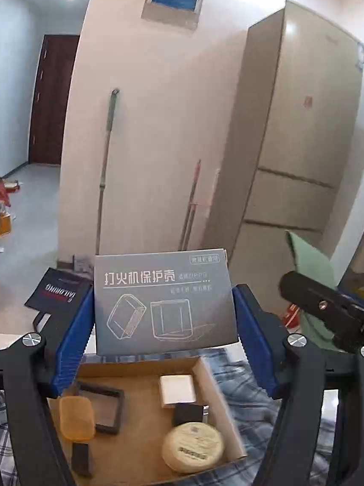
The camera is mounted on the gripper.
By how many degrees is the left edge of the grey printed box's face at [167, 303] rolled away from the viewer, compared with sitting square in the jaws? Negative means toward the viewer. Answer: -2
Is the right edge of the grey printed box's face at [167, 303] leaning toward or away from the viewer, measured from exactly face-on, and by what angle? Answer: 4° away
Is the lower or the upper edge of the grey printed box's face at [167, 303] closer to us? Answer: lower
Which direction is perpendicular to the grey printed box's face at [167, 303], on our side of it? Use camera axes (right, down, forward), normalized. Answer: (0.12, -0.43, -0.90)
